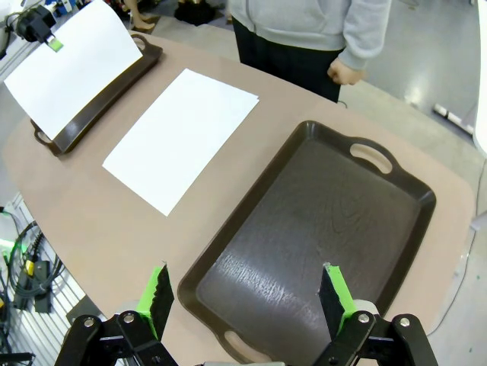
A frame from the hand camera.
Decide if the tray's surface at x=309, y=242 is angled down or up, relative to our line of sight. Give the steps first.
Normal (right, down, forward): [-0.13, -0.41, -0.90]
Result: Up
